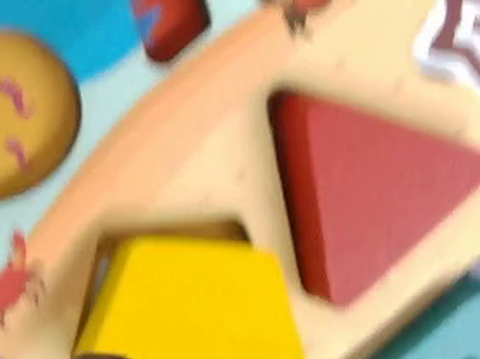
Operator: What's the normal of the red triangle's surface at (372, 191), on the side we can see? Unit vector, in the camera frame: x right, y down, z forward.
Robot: (0.39, 0.10, -0.92)
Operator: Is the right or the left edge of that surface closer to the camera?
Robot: left
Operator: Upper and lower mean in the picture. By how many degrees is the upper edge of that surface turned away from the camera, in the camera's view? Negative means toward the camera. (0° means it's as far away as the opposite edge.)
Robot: -7
